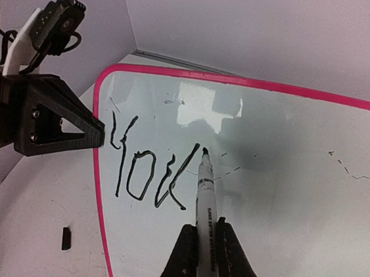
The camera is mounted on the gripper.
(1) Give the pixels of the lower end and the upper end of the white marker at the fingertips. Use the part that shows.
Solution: (x=207, y=276) and (x=205, y=147)
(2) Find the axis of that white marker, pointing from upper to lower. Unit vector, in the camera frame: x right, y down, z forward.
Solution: [-0.07, 0.53, -0.85]
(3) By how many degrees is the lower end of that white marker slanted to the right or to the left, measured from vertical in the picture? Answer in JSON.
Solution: {"direction": "right", "degrees": 1}
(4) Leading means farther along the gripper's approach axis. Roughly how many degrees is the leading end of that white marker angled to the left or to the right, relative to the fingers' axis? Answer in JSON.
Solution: {"direction": "none", "degrees": 0}
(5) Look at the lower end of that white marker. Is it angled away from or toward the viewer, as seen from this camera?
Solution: toward
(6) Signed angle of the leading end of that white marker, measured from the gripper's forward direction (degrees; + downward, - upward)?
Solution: -1
